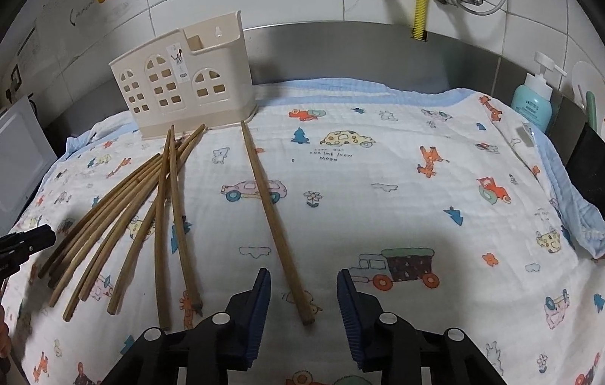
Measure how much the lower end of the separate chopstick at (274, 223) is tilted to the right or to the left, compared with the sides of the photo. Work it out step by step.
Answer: Ends: lower (309, 324); upper (243, 120)
Result: Right by 18 degrees
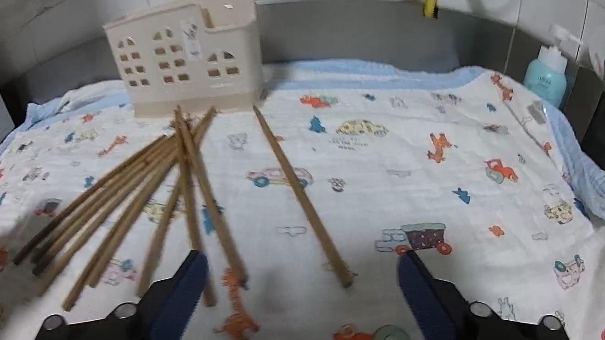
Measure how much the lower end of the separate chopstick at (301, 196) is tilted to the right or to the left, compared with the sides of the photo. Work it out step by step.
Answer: Ends: lower (349, 286); upper (254, 106)
Result: Right by 28 degrees
